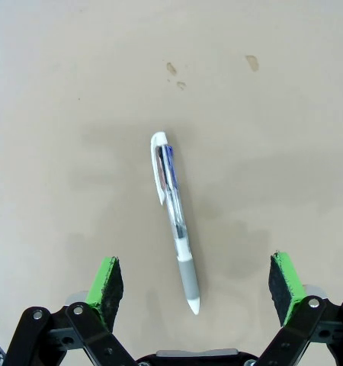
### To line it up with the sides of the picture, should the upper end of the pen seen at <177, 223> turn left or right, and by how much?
Turn it 13° right

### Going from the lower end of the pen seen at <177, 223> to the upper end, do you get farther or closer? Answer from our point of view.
Closer

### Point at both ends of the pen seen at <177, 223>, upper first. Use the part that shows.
<156, 132> and <198, 314>

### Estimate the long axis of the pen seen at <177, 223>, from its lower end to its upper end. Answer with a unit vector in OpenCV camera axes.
(-0.22, -0.97, -0.10)

